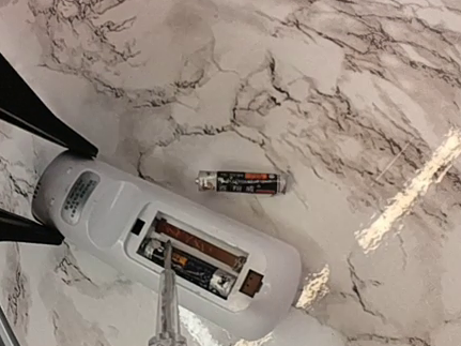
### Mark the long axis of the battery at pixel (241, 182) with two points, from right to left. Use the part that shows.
(286, 185) and (196, 180)

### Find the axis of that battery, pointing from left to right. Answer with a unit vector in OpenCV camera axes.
(1.00, 0.05, 0.04)

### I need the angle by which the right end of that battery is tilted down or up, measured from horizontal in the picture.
Down by 3°

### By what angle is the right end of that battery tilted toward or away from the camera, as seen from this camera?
Away from the camera by 4°

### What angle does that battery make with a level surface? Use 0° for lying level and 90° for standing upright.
20°

